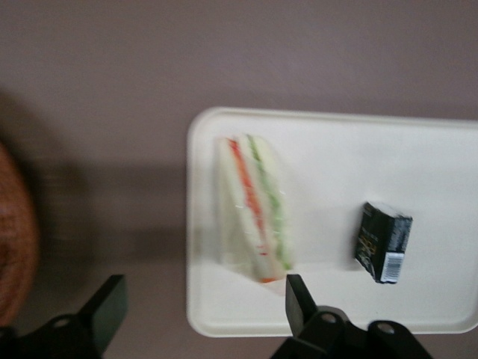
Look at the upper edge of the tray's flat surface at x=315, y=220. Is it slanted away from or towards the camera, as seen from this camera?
Towards the camera

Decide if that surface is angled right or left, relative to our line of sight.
Right

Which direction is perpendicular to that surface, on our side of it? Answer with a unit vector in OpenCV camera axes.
[0.08, 0.21, -0.98]

